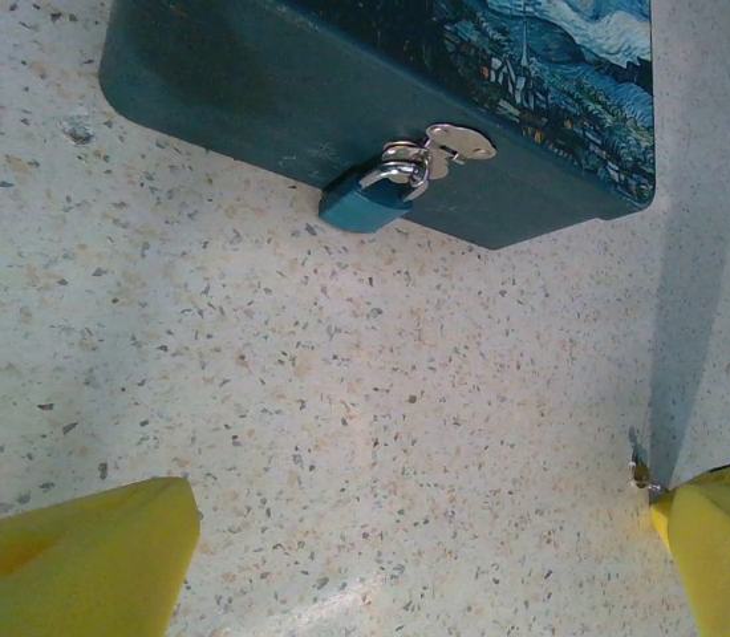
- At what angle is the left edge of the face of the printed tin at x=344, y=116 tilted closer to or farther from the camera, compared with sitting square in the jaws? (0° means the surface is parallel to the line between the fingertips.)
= 5 degrees farther from the camera
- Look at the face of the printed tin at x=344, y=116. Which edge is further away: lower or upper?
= the lower edge
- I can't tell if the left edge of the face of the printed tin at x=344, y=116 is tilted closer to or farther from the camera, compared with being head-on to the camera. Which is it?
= farther from the camera
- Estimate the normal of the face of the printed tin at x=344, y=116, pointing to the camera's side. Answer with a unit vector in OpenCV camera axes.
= [-0.11, 0.98, -0.17]
